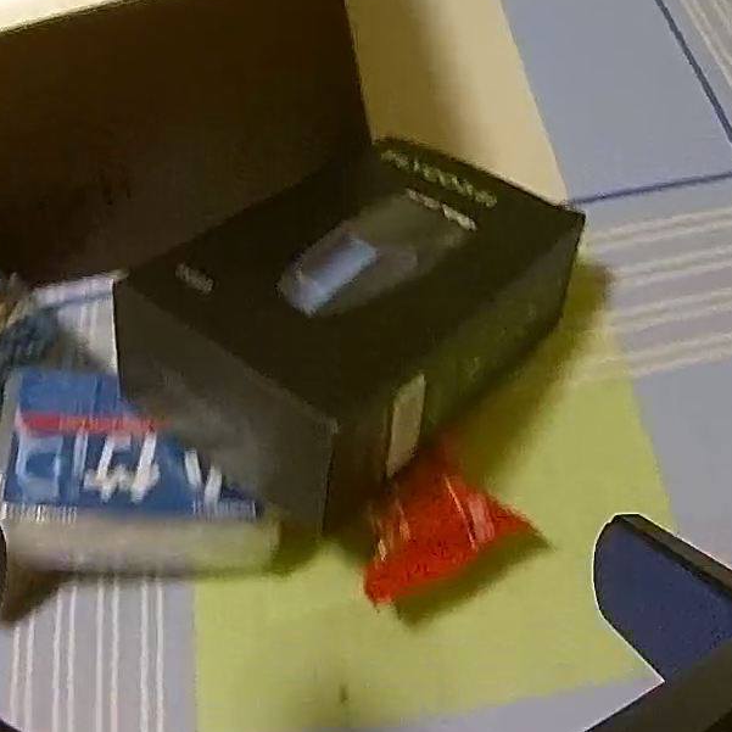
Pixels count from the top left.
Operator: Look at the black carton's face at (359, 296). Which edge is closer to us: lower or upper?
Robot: lower
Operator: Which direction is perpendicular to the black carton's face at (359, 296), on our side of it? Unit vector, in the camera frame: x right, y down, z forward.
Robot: (0.11, -0.71, -0.70)
